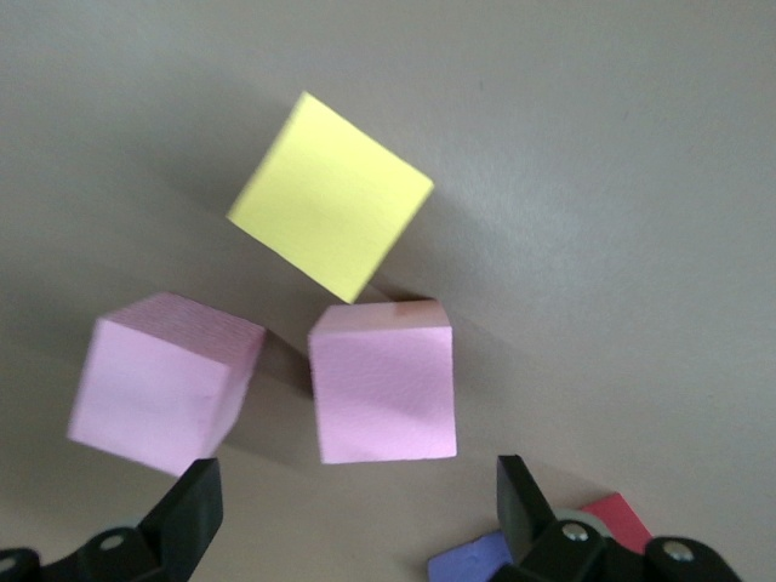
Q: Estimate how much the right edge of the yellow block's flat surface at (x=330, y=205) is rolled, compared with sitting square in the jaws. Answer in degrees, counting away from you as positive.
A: -3
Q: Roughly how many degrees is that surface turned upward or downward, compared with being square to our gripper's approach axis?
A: downward by 6 deg
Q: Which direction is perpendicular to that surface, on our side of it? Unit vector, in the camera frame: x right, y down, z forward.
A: x=-0.05, y=0.21, z=-0.98
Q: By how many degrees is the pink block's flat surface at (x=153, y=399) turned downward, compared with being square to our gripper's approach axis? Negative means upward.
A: 4
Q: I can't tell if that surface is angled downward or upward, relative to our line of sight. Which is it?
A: downward
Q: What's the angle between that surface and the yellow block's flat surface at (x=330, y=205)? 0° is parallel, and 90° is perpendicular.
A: 2 deg
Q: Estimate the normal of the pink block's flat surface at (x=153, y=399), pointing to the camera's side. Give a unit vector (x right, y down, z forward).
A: x=-0.04, y=0.18, z=-0.98
